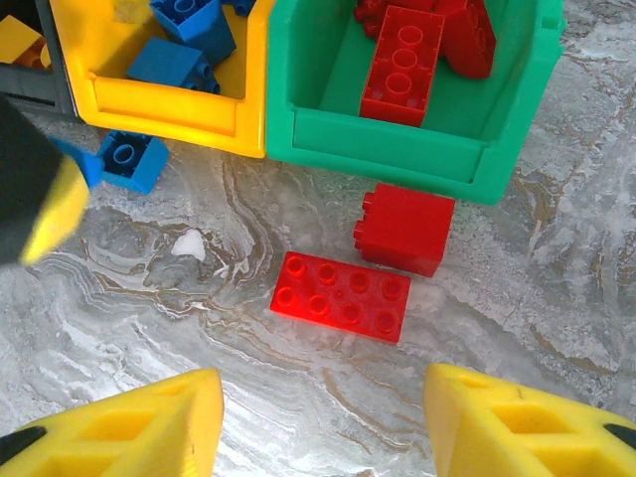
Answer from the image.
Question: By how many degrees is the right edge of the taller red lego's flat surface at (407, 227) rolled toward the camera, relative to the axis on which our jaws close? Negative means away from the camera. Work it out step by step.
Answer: Normal (right, down, forward): [-0.14, -0.31, -0.94]
Line between the fingertips: [1.00, -0.02, -0.01]
Result: 7

